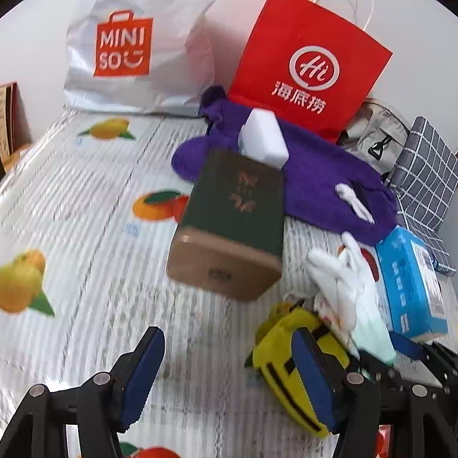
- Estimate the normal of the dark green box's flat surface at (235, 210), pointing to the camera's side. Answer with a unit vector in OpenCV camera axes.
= (0.30, -0.59, -0.75)
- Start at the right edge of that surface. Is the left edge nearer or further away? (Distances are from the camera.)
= nearer
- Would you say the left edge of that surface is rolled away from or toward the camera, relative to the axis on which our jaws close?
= toward the camera
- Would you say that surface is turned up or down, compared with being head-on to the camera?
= up
